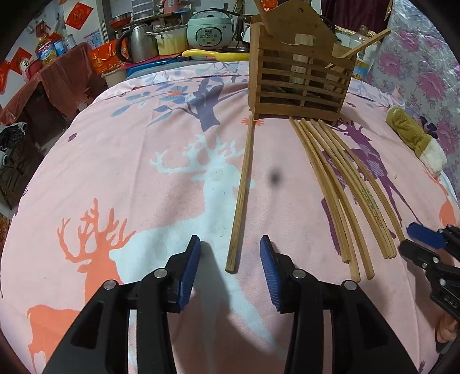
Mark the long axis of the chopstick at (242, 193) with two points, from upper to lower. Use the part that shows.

(253, 113) and (229, 273)

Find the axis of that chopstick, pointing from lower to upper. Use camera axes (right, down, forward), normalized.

x=0.16, y=-0.78, z=0.61

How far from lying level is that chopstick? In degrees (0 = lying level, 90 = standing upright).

0°

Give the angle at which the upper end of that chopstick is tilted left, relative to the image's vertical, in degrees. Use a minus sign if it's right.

-9

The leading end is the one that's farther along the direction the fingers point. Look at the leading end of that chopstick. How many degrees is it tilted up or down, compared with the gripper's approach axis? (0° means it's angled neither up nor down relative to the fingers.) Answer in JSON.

{"direction": "up", "degrees": 40}

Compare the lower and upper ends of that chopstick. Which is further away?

upper

